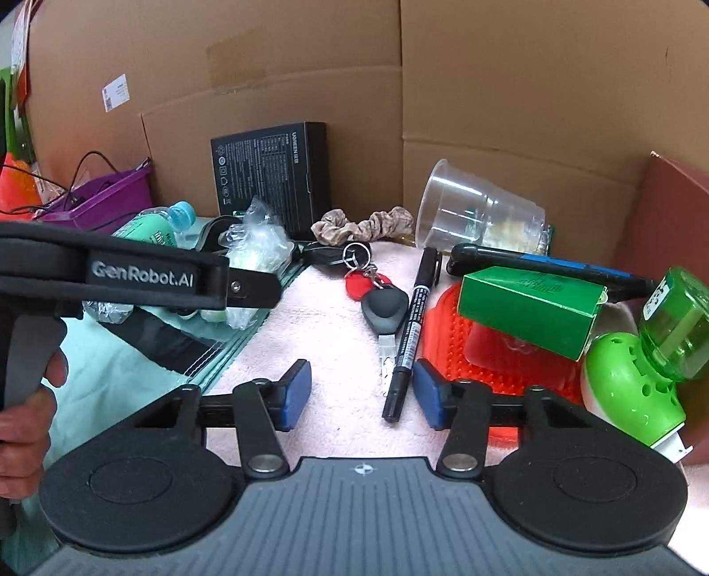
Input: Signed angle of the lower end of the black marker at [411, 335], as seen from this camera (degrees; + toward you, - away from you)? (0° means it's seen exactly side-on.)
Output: 46
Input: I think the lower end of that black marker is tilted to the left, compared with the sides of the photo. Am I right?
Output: yes
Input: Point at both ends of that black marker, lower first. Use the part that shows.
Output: [387, 421] and [431, 248]
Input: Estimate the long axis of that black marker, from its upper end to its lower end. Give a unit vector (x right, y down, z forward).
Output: [-0.30, 0.62, -0.73]
